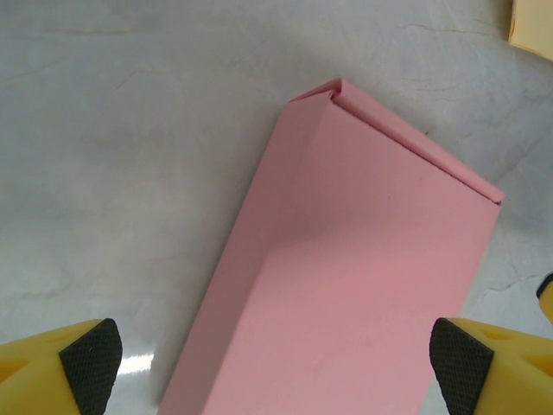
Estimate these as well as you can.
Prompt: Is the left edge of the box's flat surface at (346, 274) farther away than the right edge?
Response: No.

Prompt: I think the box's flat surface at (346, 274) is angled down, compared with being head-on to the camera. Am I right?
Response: Yes.

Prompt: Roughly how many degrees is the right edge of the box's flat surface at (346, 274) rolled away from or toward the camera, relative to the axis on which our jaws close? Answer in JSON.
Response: {"direction": "away", "degrees": 23}

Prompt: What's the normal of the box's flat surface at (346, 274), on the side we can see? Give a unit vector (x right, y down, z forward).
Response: (0.40, 0.16, -0.90)

